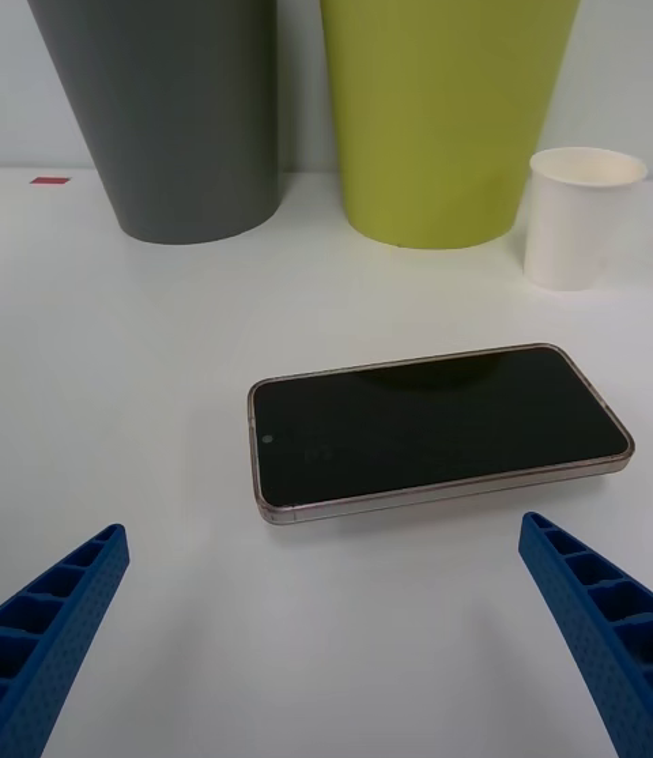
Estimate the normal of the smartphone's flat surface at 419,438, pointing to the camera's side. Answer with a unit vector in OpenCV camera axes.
(-0.03, -0.74, -0.67)
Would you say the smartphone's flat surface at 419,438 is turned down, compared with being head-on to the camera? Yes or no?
no
